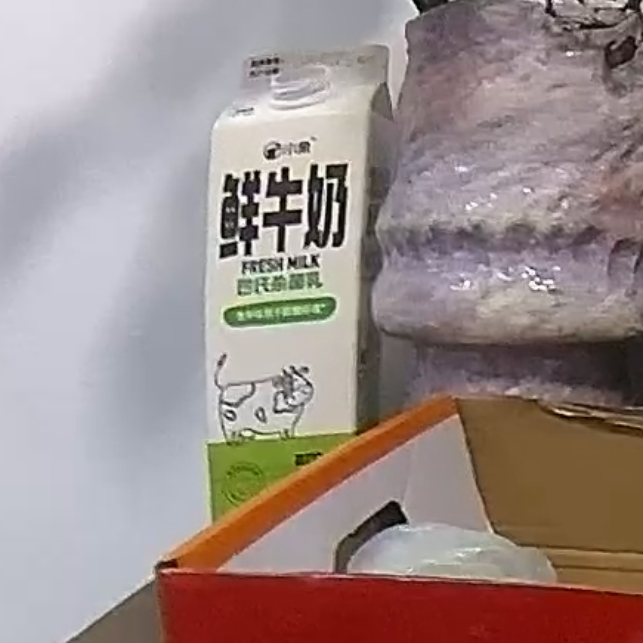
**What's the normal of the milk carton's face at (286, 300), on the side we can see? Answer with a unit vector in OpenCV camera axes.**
x=-0.21, y=0.07, z=-0.97

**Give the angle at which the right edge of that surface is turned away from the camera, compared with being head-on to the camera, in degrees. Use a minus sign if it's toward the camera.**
-14

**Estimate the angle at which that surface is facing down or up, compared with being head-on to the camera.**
Down by 3°.

